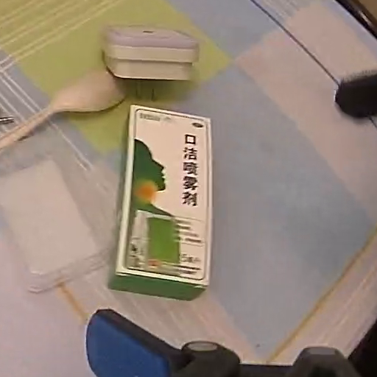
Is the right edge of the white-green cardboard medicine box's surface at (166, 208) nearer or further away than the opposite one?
Further away.
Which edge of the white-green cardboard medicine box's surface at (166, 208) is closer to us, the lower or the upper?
Lower.
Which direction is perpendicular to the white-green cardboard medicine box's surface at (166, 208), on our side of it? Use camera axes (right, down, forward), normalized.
[0.29, -0.45, -0.84]
